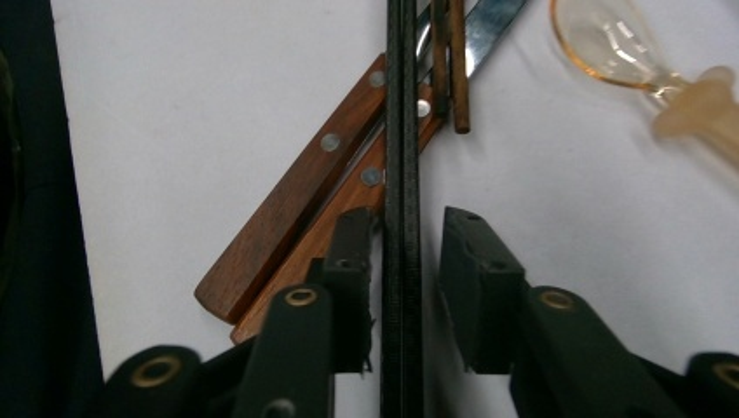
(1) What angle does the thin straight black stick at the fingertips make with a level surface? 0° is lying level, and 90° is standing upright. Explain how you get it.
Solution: Ends: upper (401, 0); lower (403, 417)
Axis, lower to upper (right, down, forward): (0.02, -0.94, 0.33)
Up: (-0.10, -0.28, -0.95)
Result: 3°
